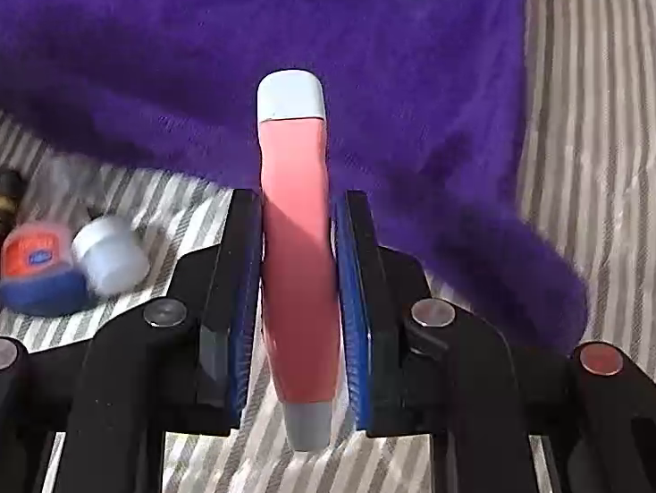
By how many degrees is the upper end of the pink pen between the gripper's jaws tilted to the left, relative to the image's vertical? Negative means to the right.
3
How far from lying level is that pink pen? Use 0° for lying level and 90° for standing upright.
12 deg
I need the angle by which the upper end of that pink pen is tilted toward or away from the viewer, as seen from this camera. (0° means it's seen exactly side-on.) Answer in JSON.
{"direction": "away", "degrees": 4}
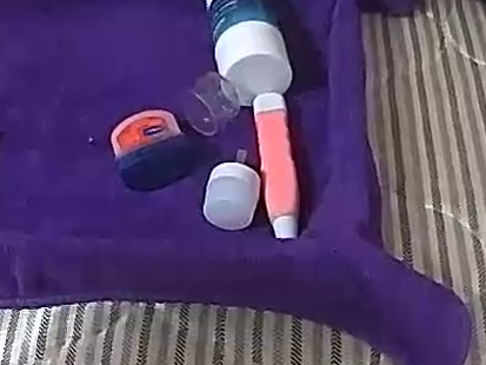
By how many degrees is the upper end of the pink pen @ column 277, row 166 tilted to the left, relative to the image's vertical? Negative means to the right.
7
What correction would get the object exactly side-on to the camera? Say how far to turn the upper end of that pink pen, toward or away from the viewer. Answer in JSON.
{"turn": "toward", "degrees": 40}
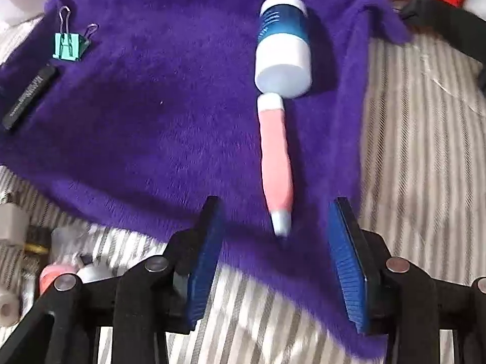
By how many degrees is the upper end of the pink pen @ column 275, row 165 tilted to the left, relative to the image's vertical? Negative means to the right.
6
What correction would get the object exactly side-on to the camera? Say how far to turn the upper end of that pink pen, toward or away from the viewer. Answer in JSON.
{"turn": "toward", "degrees": 26}
